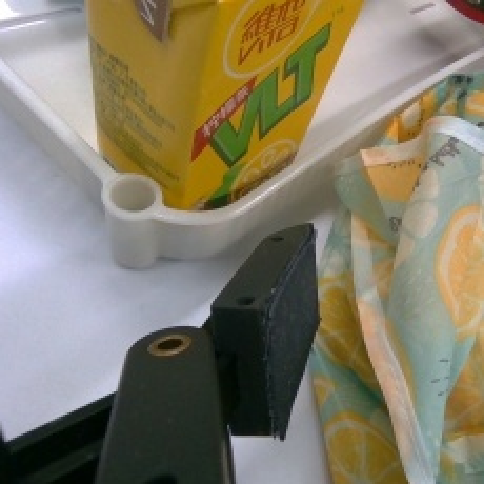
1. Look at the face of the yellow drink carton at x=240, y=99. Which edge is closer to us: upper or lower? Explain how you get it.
Normal (right, down, forward): x=0.69, y=0.67, z=-0.27
Result: the upper edge
